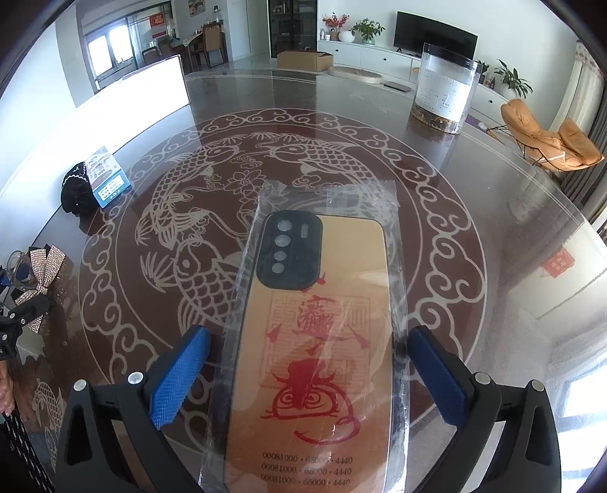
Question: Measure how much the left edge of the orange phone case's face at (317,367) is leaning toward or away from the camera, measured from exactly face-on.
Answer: toward the camera by 4°

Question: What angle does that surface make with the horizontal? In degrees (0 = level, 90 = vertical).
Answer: 2°

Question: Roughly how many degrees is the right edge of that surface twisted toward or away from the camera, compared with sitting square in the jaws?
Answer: away from the camera by 1°

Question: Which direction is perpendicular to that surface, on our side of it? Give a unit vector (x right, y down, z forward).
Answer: x=0.01, y=-0.58, z=-0.82

